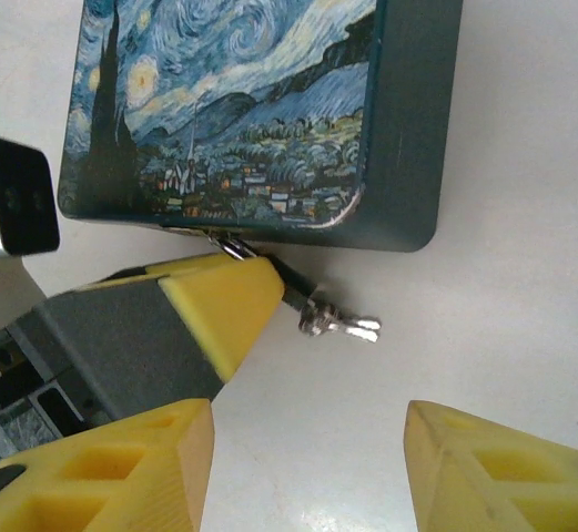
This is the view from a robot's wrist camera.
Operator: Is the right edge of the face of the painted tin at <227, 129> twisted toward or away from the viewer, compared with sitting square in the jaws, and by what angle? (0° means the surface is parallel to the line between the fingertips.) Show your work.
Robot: Normal (right, down, forward): x=-0.59, y=-0.09, z=-0.80
Line between the fingertips: x=1.00, y=0.01, z=-0.04
Result: Toward by 34 deg.
